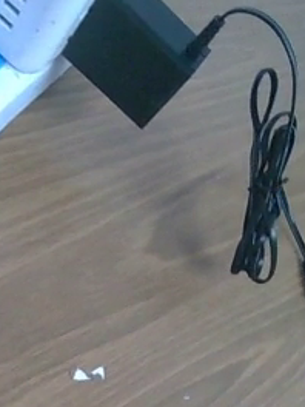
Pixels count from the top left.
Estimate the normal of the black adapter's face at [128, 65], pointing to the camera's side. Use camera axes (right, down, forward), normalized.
[-0.30, 0.53, -0.79]

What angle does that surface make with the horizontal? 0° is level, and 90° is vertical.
90 degrees

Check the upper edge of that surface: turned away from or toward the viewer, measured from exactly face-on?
toward

